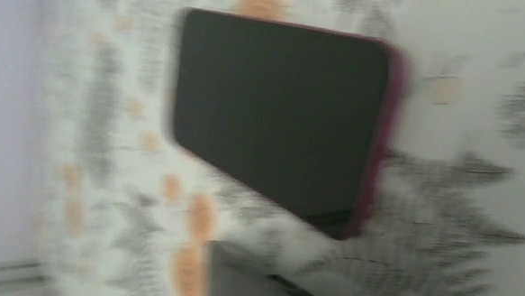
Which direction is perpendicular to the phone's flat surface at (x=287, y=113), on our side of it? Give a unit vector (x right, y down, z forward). [-0.79, -0.04, -0.61]
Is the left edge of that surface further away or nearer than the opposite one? further away
